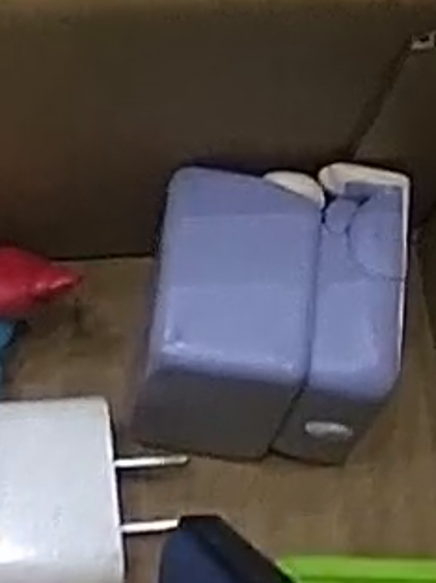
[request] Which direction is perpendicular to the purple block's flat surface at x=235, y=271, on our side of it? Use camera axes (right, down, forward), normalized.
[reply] (0.12, -0.38, -0.92)
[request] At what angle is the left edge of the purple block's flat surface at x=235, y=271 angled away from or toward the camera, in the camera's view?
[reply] 8° toward the camera.
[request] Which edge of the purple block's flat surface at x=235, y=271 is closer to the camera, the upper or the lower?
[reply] The lower edge.
